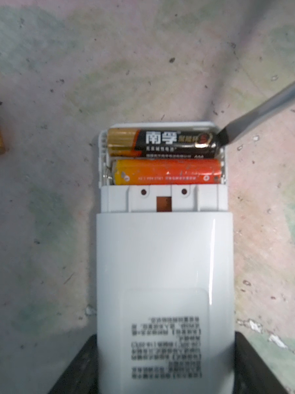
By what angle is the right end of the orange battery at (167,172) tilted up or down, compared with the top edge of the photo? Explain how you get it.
Ends: right (221,172); left (112,172)
Result: 0 deg
